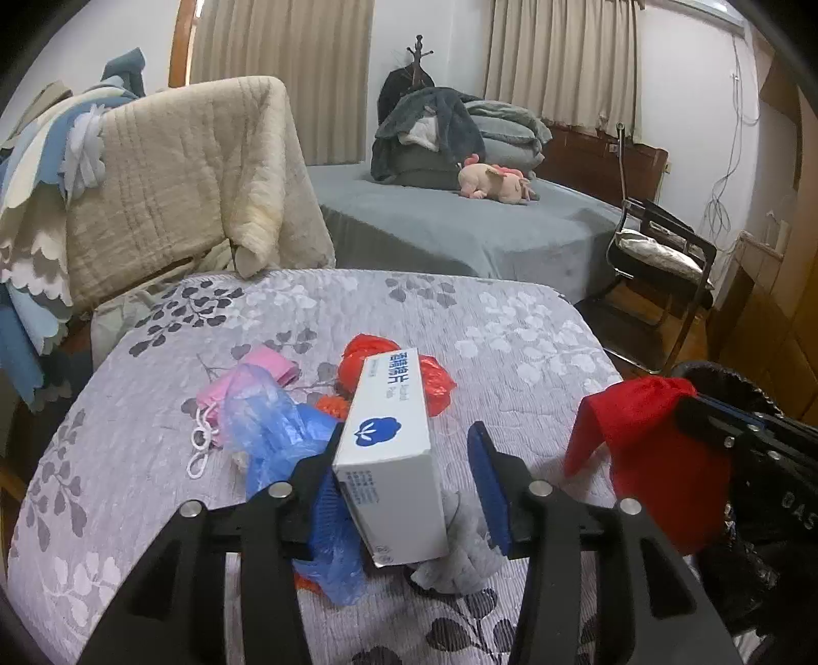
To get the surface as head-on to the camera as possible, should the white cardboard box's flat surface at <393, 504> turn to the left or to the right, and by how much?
turn it 1° left
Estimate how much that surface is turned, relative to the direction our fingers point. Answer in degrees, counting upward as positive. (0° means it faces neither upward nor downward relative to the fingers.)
-1
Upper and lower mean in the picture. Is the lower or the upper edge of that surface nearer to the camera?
upper
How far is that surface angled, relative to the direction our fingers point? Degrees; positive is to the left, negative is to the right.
-2
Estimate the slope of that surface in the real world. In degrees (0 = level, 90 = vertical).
66°
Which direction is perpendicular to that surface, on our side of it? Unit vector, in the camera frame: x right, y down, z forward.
[0.05, 0.23, -0.97]
